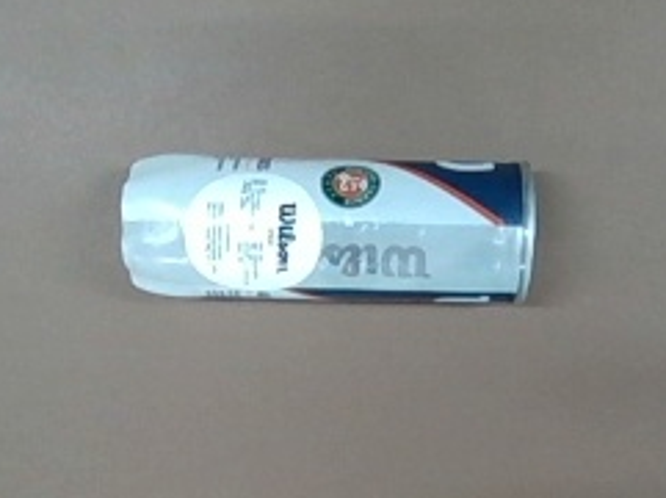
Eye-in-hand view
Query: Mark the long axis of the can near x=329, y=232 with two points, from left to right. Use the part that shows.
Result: x=122, y=228 and x=534, y=236
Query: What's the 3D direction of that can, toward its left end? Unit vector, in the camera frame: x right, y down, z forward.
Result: (-1.00, -0.02, 0.00)
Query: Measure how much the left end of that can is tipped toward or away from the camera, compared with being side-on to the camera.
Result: 0°
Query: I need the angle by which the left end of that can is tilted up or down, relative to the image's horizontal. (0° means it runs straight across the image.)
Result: 1° up
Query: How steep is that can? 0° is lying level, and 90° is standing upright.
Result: 2°
